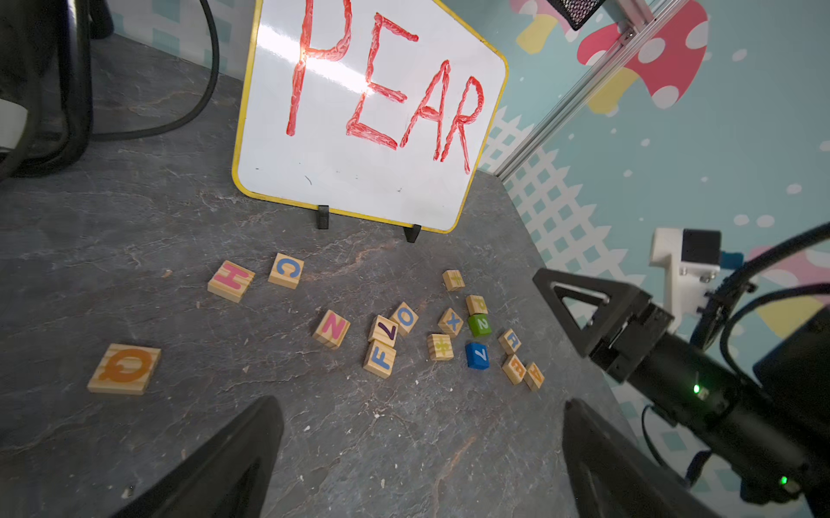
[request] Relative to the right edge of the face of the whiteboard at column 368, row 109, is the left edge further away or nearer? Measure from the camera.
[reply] nearer
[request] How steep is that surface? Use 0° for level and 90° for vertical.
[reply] 56 degrees
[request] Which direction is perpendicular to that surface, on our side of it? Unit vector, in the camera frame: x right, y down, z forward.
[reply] (0.54, 0.41, -0.74)
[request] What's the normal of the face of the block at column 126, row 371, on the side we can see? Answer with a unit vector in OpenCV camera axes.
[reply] (0.54, -0.51, -0.67)
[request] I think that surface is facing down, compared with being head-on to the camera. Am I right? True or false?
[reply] false
